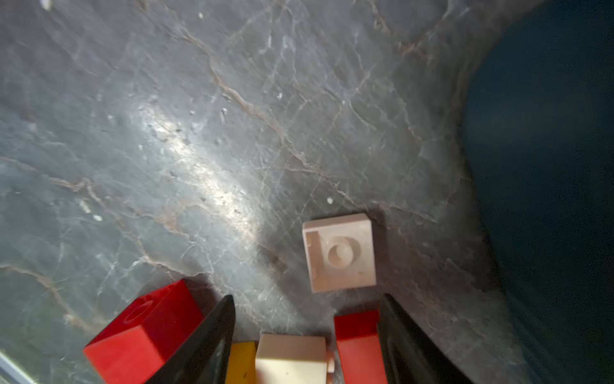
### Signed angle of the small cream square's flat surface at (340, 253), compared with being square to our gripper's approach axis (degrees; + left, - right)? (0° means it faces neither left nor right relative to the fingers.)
5

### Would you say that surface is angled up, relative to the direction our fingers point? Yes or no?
yes

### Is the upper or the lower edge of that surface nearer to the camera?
the upper edge

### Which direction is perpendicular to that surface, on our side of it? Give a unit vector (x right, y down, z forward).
[-0.06, 0.24, -0.97]

